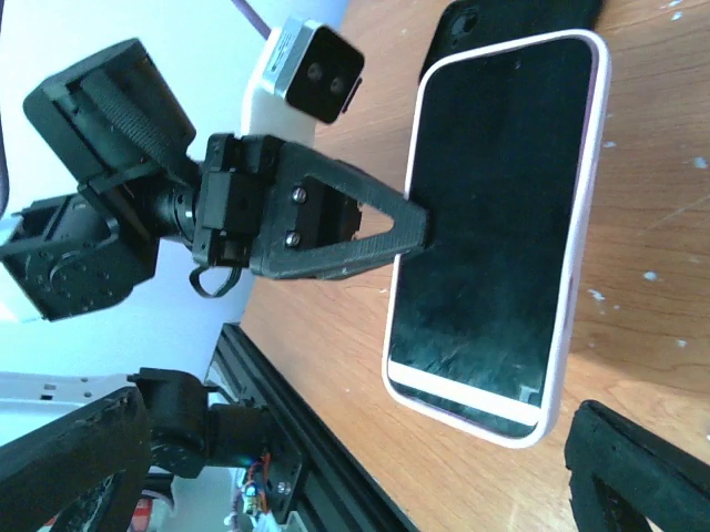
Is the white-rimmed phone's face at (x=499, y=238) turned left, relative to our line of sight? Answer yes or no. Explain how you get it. Normal (right, down, forward): (-0.69, -0.06, -0.72)
Result: yes
